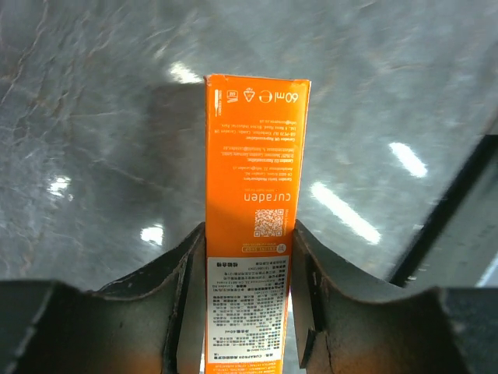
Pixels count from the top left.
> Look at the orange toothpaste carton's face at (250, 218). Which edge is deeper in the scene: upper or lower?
the lower edge
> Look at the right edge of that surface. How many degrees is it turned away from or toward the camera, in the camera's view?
away from the camera by 8 degrees
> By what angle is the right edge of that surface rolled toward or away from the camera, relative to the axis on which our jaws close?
away from the camera by 8 degrees
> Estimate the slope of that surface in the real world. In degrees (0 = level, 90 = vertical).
17 degrees
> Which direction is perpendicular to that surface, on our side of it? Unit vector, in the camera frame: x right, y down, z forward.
x=0.13, y=0.25, z=-0.96
